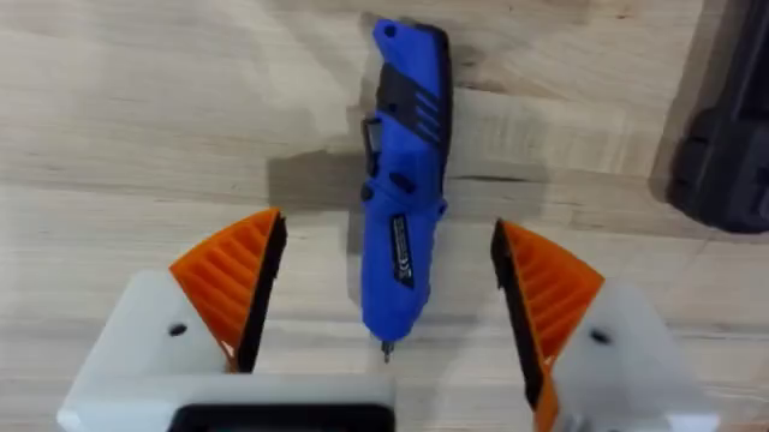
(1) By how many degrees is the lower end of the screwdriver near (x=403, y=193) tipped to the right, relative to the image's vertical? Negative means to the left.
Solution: -6
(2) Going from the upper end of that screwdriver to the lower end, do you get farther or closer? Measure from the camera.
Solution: farther
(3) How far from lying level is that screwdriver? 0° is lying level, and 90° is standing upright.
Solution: 4°
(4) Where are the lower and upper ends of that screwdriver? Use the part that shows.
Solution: (x=385, y=359) and (x=422, y=22)
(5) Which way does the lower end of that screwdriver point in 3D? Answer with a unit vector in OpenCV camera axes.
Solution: x=-0.10, y=0.97, z=0.23
